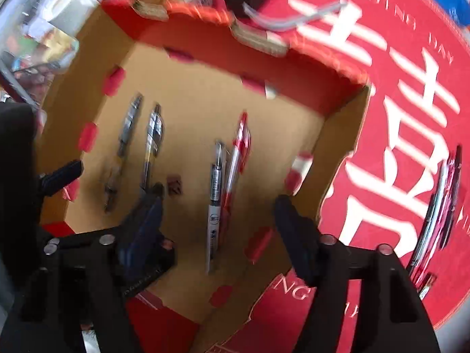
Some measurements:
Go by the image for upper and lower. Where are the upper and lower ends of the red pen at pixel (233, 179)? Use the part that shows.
(247, 111) and (217, 246)

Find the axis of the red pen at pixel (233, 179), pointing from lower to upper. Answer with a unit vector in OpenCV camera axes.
[0.22, -0.97, -0.07]

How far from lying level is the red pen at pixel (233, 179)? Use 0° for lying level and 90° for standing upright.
1 degree.

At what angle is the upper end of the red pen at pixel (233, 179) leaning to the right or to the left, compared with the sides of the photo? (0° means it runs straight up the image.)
13 degrees right.

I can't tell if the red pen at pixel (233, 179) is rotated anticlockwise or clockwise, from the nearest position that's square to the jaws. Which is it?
Clockwise.

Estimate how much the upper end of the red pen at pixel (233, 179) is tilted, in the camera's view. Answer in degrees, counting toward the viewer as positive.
5

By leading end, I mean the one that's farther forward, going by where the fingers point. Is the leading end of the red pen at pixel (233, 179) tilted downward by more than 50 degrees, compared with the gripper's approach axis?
No.

